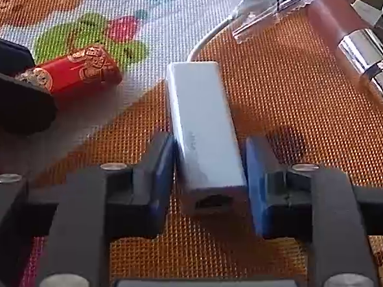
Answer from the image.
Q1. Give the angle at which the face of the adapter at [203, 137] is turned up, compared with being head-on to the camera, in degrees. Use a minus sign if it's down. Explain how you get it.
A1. Normal (right, down, forward): (0.06, -0.58, -0.82)
Result: 36

